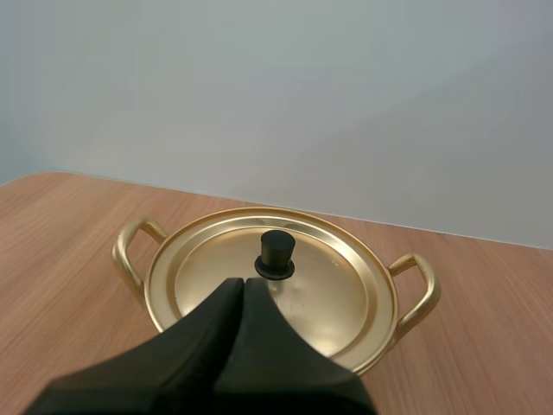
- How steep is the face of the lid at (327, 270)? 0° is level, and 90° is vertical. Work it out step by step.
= Normal (right, down, forward): [0.06, -0.87, -0.49]
Up: [0.12, -0.85, -0.52]
Result: 4 deg
